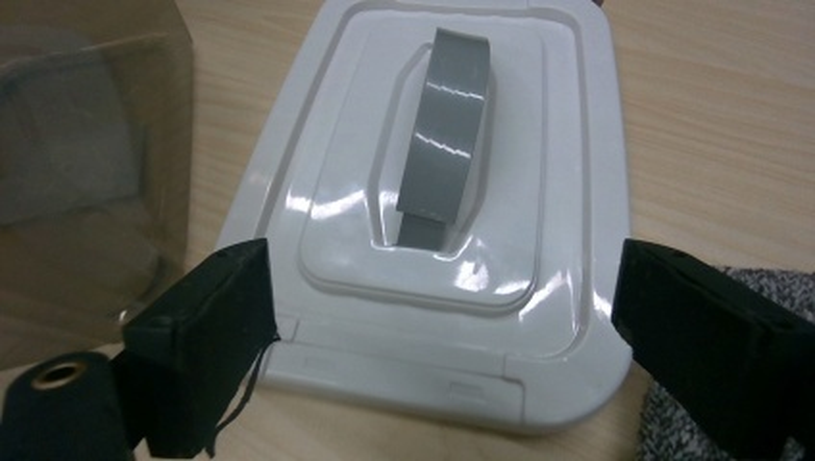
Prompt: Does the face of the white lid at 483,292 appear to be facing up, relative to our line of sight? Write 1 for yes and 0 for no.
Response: 1

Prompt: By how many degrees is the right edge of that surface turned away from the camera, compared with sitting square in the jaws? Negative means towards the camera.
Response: -2

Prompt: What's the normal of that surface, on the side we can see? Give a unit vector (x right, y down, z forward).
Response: (-0.02, -0.52, -0.86)

